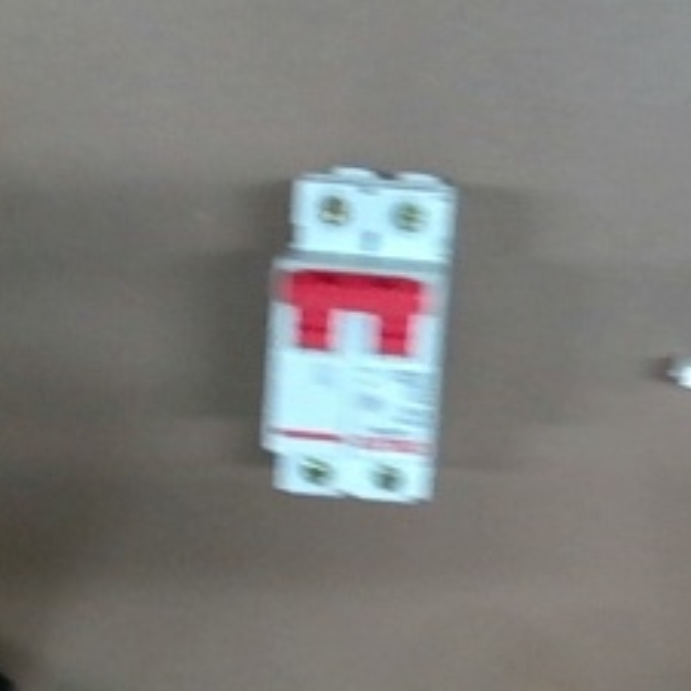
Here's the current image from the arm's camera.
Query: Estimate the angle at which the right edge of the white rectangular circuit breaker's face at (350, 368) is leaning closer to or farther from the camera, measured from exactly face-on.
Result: closer by 6 degrees
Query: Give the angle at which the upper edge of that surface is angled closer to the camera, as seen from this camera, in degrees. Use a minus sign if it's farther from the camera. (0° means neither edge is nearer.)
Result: 19
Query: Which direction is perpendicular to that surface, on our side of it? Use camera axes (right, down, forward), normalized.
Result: x=-0.11, y=0.30, z=-0.95
